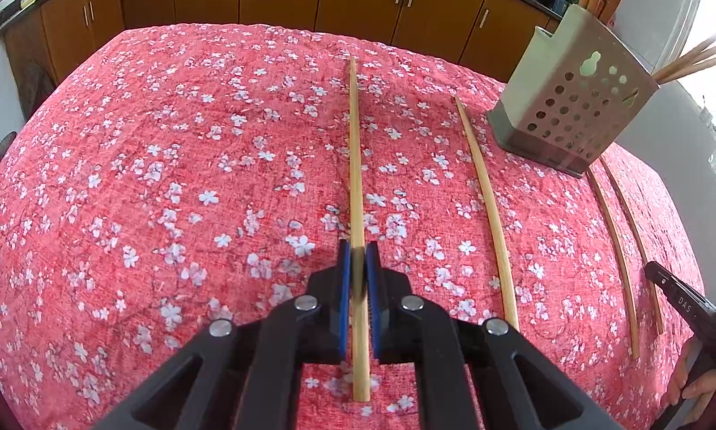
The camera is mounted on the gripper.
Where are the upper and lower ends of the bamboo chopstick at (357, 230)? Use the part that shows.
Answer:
(352, 57) and (362, 401)
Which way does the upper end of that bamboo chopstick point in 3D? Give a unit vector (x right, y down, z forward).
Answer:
x=-0.03, y=-0.84, z=0.55
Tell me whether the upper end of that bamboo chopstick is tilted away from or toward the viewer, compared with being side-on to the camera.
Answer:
away
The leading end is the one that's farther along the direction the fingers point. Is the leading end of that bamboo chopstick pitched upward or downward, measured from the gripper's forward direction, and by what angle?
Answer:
up by 35°
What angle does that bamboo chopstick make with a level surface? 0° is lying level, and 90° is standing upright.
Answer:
1°
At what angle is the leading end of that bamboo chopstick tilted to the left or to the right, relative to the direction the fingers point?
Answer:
left by 1°
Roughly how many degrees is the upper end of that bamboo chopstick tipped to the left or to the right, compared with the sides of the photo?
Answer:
left by 2°
